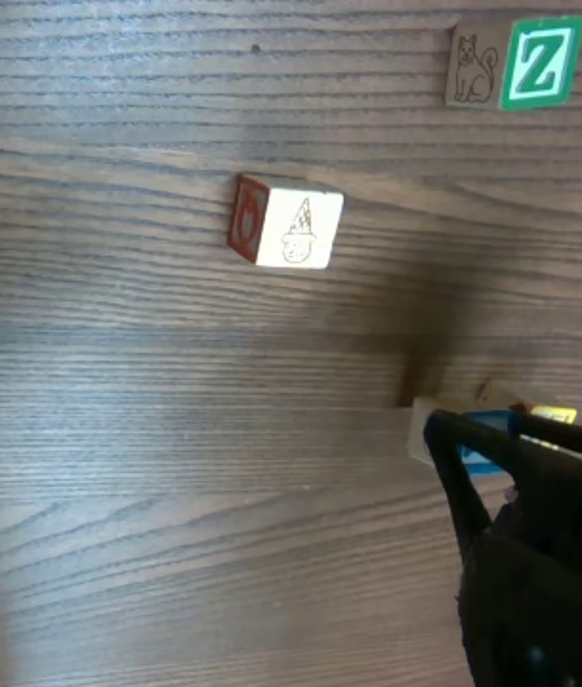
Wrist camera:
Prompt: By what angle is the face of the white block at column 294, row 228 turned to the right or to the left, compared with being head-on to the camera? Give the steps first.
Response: Normal (right, down, forward): x=0.43, y=0.41, z=-0.80
Result: To the right by 27°.

